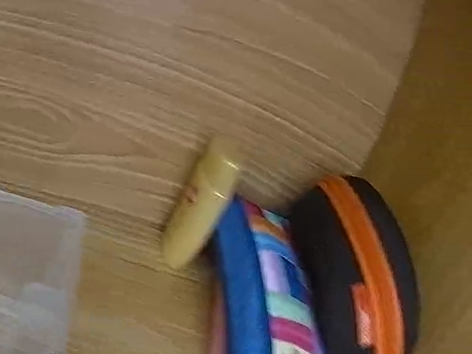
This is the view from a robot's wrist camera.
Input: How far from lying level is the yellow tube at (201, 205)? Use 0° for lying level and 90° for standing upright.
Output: 88°
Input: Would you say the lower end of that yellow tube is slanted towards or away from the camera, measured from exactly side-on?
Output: Away
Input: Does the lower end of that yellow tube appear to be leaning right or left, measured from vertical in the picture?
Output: Left
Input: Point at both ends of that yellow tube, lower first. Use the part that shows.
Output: (168, 267) and (229, 140)
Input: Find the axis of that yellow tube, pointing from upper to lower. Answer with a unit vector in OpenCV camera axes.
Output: [-0.44, 0.81, 0.38]
